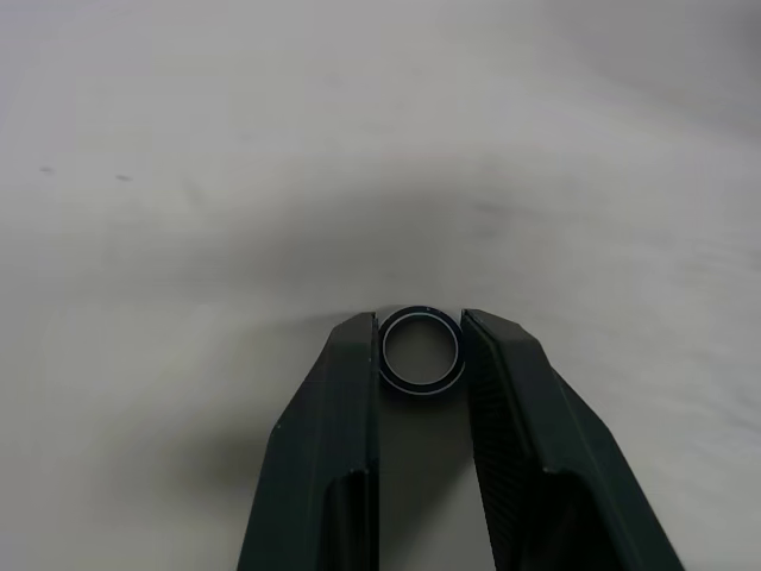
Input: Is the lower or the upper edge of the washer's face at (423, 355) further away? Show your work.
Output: Normal (right, down, forward): (-0.05, -0.56, -0.83)
Result: upper
